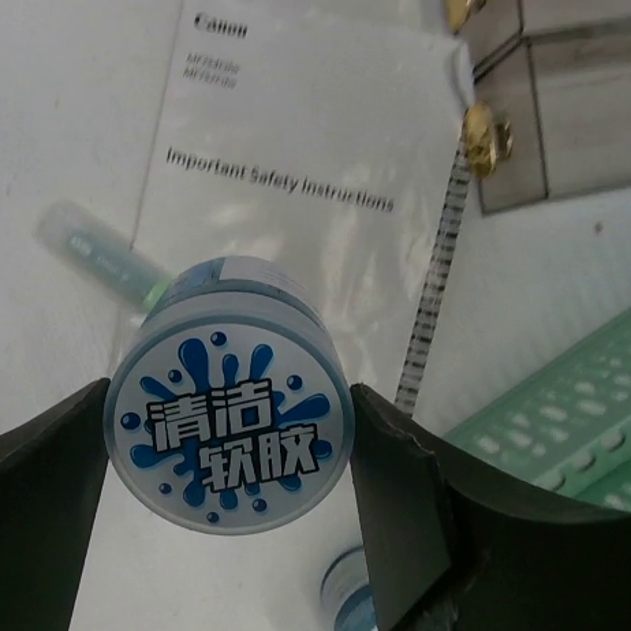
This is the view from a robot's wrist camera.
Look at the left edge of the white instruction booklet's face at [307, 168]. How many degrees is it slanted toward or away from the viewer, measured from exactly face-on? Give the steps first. Normal (right, down, forward): (0.09, 0.04, -1.00)
Result: toward by 4 deg
